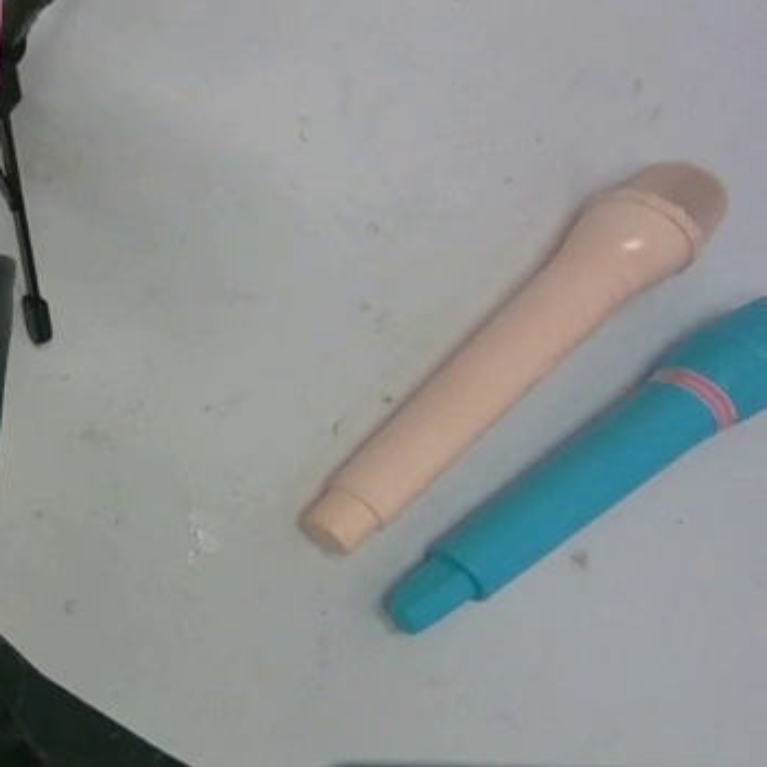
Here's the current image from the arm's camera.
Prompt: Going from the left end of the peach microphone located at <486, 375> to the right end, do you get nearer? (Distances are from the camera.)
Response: nope

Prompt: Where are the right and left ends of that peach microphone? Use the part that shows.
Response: <699, 166> and <317, 542>

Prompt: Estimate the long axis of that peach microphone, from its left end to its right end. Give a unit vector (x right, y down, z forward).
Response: x=0.61, y=-0.70, z=0.38

